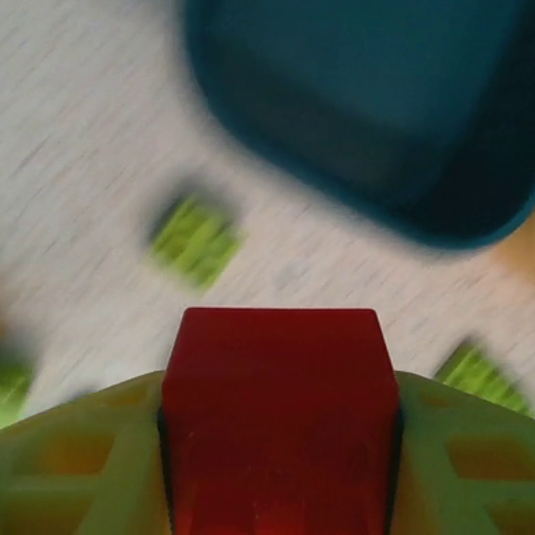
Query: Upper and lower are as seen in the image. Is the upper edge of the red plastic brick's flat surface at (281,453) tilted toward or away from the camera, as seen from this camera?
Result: toward
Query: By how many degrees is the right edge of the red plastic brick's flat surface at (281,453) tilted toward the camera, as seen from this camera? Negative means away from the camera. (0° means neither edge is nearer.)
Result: -1
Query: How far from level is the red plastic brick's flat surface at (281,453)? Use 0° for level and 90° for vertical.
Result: 15°
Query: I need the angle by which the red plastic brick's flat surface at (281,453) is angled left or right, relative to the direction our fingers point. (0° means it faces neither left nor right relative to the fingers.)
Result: right by 1°
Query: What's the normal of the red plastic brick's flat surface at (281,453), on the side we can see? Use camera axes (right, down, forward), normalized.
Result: (-0.01, 0.27, -0.96)
